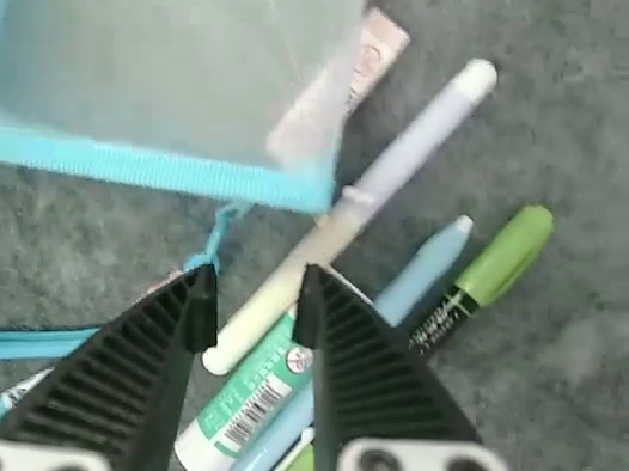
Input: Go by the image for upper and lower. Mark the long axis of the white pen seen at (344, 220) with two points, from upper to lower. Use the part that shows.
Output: (491, 64) and (205, 367)
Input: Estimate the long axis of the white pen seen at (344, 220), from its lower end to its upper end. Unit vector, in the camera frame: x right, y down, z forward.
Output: [0.68, -0.73, 0.03]
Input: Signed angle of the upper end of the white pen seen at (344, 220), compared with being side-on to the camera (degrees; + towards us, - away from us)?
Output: -5
